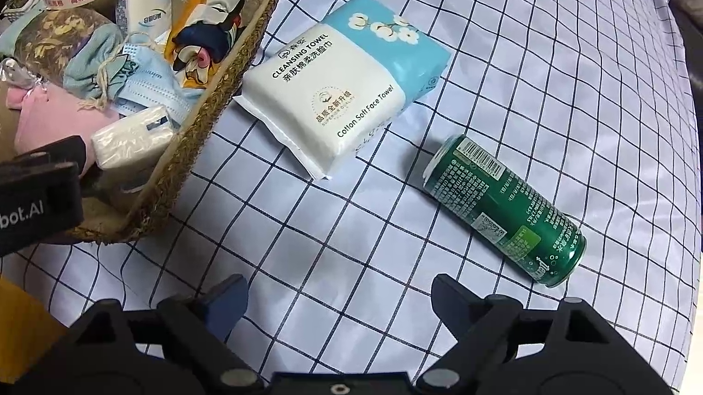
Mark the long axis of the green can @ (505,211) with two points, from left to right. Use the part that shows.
(433,154) and (573,272)
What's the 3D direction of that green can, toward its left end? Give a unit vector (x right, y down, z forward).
x=-0.75, y=-0.62, z=0.24
